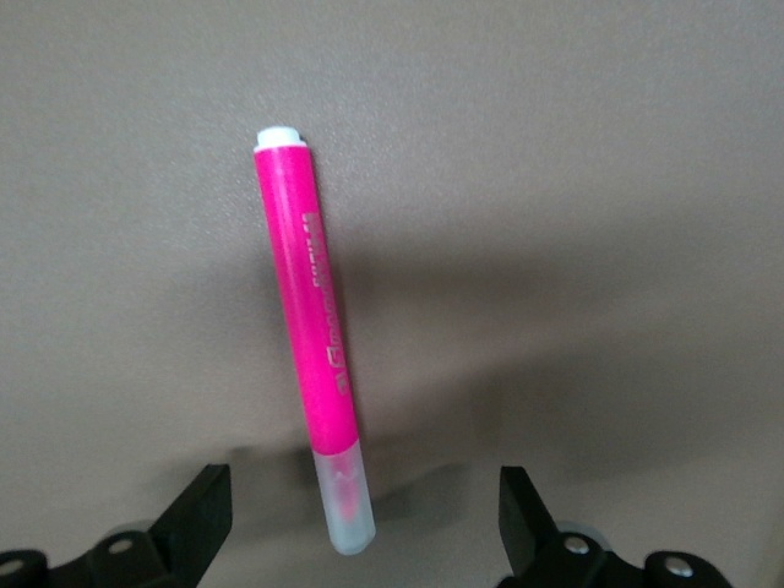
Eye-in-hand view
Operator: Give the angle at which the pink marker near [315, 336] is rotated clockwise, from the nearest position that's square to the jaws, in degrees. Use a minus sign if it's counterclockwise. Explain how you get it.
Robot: Ends: lower [353, 553]; upper [280, 126]
Axis, upper to lower (right, down, forward): x=0.13, y=0.97, z=0.21
Fingers: x=0.01, y=-0.08, z=1.00
Result: -6
